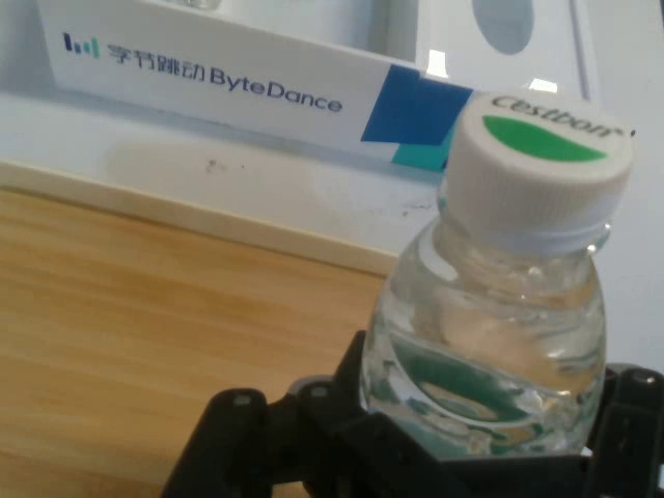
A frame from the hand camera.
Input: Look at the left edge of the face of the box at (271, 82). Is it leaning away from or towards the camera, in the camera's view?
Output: away
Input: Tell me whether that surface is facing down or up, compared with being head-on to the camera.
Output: down
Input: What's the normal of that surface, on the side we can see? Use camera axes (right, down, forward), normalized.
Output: x=-0.07, y=0.86, z=-0.51
